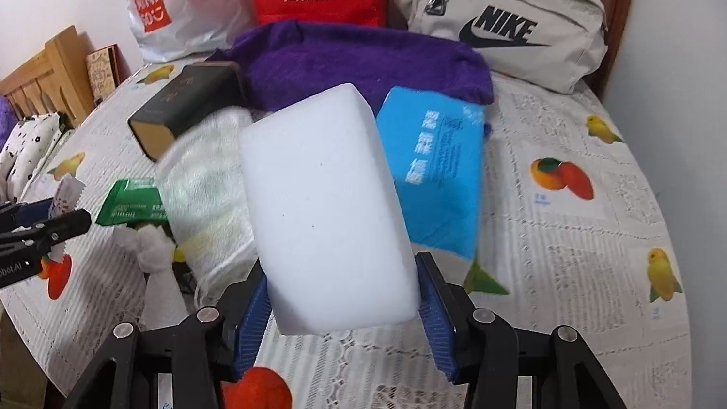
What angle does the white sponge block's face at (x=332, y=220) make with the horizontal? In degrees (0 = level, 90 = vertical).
36 degrees
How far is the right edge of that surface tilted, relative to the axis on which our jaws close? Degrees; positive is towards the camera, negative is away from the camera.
8
